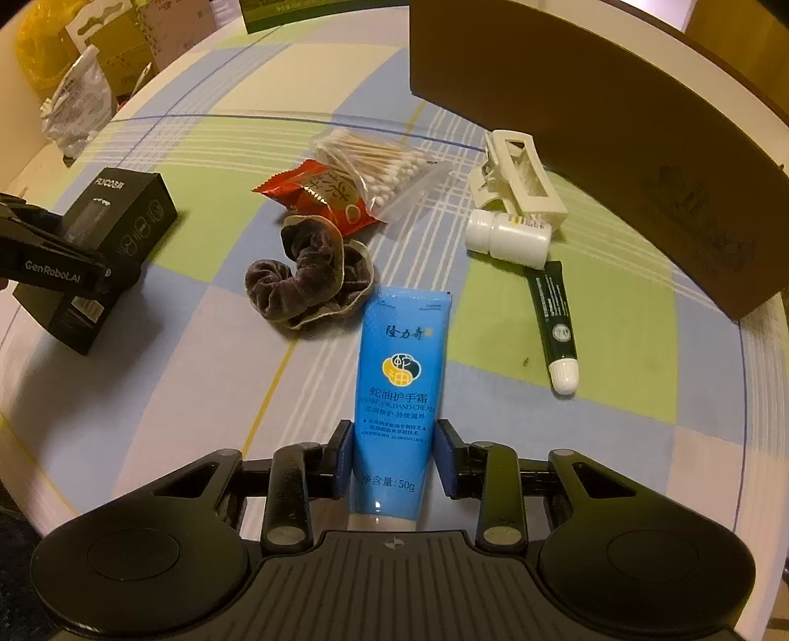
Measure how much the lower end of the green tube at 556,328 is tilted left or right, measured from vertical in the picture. Right by 11°
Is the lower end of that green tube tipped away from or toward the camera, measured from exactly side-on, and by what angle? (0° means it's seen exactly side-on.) Toward the camera by 31°
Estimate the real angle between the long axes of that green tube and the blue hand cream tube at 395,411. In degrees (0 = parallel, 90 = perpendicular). 9°
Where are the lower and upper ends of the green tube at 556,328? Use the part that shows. 567,395 and 541,262
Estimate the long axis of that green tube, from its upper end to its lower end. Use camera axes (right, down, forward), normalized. x=-0.05, y=0.84, z=-0.54
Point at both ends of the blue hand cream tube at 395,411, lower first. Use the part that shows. 378,533 and 411,287
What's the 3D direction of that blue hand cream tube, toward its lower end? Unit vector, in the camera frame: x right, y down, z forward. x=-0.13, y=0.90, z=-0.42
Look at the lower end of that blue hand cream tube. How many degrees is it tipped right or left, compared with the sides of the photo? Left by 8°
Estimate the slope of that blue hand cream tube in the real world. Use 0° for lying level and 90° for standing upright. 1°
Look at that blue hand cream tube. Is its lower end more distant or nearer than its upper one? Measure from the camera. Nearer
